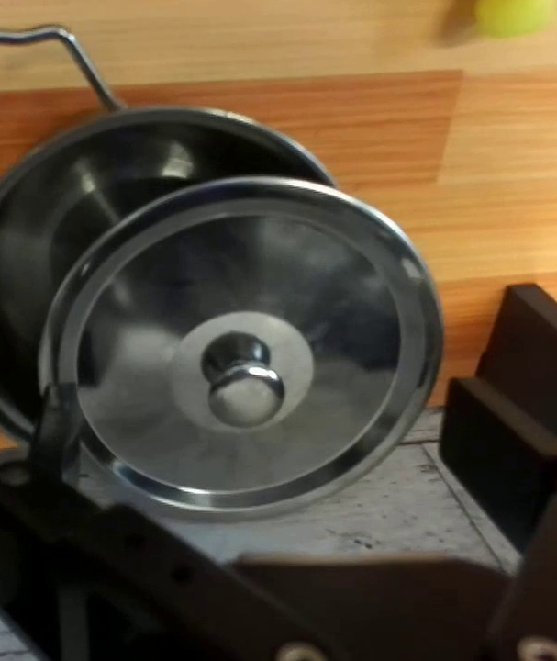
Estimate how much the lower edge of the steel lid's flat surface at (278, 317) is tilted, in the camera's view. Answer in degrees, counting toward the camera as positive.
-27
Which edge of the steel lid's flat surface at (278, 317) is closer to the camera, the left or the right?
the left edge
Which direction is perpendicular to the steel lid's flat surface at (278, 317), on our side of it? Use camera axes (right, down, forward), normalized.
[0.20, 0.46, -0.87]
